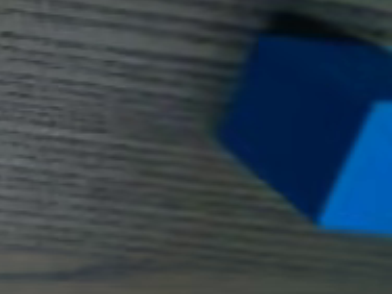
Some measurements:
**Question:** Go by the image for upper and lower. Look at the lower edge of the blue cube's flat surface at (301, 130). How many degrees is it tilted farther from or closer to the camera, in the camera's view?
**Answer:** 4 degrees closer.

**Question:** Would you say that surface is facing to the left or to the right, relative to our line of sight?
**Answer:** Left.

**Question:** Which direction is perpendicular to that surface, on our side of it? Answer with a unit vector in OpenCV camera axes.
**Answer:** [-0.80, -0.05, -0.60]

